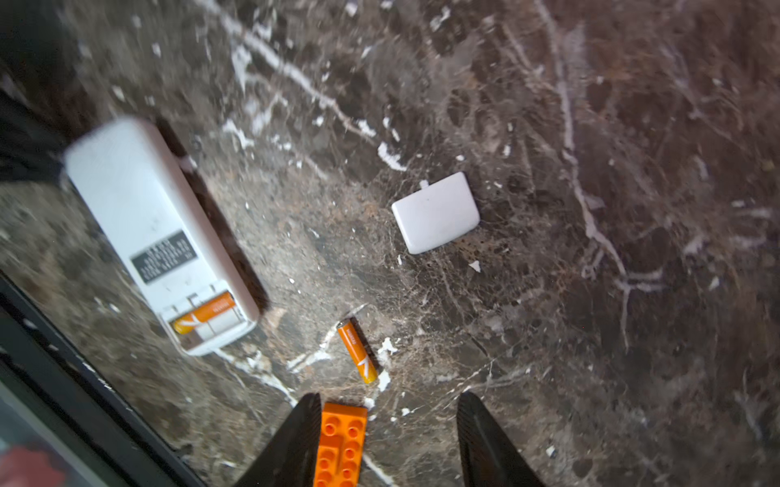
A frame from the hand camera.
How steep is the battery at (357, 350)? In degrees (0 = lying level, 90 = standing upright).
2 degrees.
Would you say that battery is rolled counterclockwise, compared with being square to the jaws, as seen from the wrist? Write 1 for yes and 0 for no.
1
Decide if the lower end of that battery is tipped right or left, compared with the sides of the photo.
Right.
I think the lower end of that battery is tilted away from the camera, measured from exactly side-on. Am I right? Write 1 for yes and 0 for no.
1
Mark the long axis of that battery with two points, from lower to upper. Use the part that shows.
(373, 381) and (342, 321)
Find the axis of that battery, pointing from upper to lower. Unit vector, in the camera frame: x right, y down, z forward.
(0.44, 0.89, 0.11)
